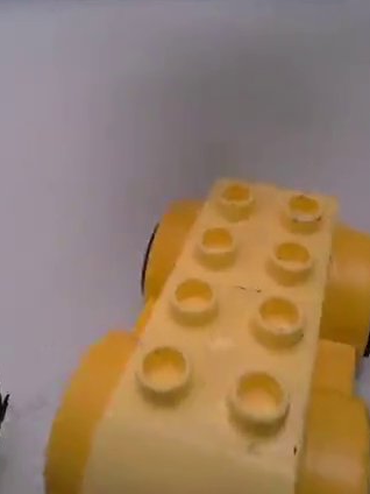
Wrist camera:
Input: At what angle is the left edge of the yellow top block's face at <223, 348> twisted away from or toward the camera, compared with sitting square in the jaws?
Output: 0°
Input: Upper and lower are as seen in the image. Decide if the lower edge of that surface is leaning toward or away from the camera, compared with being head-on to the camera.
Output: Toward the camera
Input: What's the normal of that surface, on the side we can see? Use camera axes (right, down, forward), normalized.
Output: [-0.01, -0.71, -0.71]
